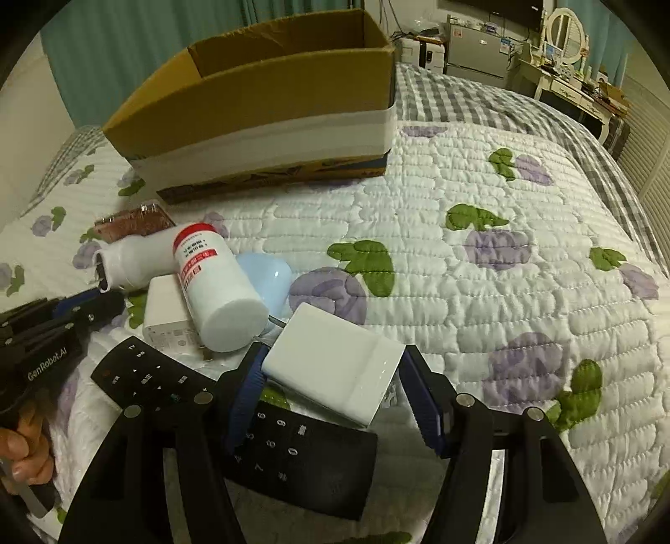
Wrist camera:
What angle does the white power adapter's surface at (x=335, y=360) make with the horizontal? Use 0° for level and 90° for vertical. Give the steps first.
Normal (right, down, forward): (0.00, -0.60, -0.80)
Up: (-0.16, -0.55, -0.82)
Result: 10°
